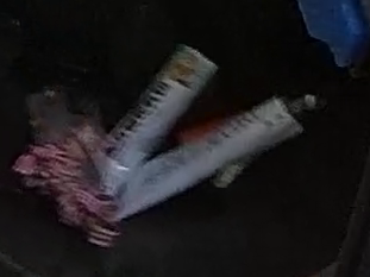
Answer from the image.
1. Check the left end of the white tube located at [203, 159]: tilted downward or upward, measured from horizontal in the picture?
Down.
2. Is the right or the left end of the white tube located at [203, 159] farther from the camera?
Left.
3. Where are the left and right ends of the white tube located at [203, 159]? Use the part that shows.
[110, 203] and [292, 108]
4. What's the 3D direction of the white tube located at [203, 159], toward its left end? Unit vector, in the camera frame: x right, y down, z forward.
x=-0.85, y=0.49, z=0.19
